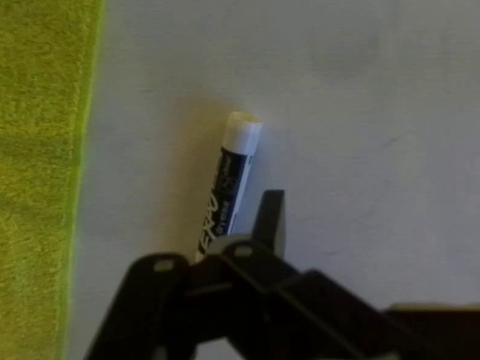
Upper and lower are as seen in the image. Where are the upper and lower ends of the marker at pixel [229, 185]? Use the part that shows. [250, 114] and [207, 260]
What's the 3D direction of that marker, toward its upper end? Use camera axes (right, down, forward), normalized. (0.25, -0.89, -0.38)
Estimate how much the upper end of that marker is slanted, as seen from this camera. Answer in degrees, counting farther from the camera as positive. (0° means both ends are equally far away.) -24
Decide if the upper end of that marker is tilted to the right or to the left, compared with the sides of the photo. right
